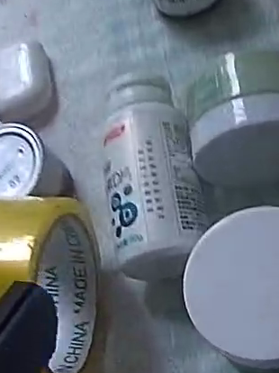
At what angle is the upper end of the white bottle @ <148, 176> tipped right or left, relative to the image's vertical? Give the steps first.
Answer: Ends: upper <139, 72>; lower <160, 279>
Result: left by 6°
